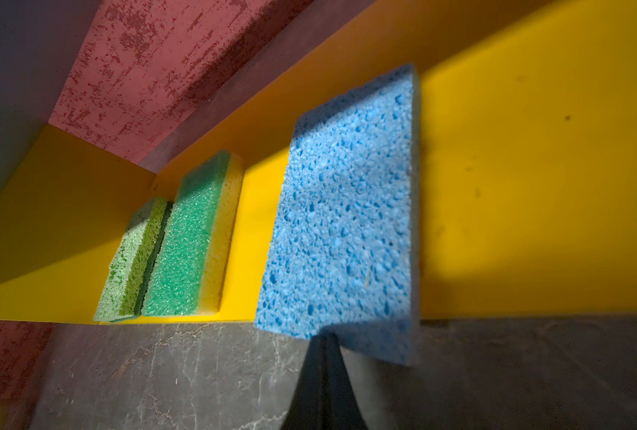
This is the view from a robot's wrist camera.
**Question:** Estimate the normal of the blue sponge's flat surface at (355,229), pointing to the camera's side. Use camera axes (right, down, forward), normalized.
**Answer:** [-0.58, -0.33, -0.74]

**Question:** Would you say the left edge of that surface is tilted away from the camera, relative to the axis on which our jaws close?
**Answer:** yes

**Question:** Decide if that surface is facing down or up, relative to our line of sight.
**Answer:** up

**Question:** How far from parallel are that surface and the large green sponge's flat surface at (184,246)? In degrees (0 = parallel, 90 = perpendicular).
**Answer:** 1 degree

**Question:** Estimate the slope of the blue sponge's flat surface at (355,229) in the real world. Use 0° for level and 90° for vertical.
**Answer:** 2 degrees

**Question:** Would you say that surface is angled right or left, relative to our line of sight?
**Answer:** left

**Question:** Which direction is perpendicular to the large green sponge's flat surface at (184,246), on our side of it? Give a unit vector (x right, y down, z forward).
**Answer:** [-0.59, -0.35, -0.73]

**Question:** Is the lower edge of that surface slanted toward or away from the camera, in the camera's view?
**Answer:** toward the camera

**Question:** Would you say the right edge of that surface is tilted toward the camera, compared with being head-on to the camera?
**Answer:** yes

